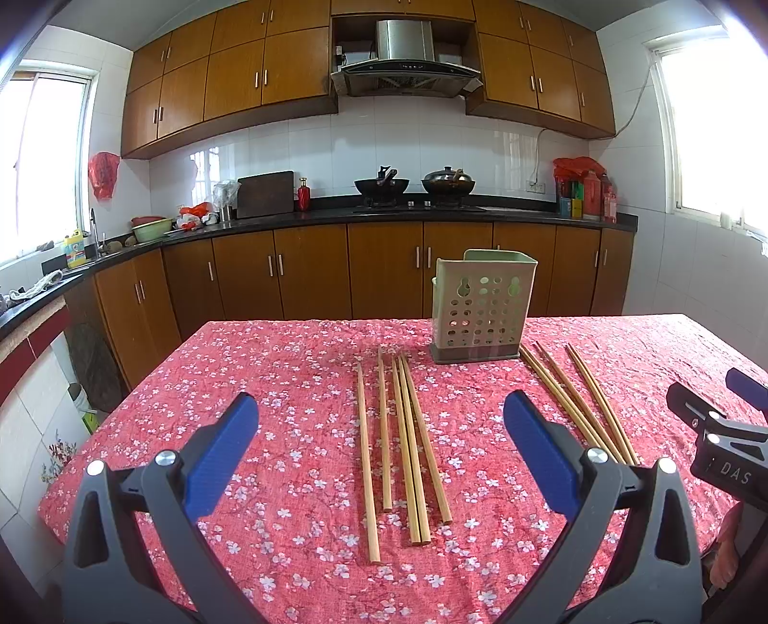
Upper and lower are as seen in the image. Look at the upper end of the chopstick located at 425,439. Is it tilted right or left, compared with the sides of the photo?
Left.
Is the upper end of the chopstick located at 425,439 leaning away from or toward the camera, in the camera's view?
Away.
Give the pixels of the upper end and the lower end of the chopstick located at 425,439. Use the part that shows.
402,353 and 448,523
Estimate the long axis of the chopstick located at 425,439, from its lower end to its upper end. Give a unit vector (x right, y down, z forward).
[-0.08, -0.37, 0.93]
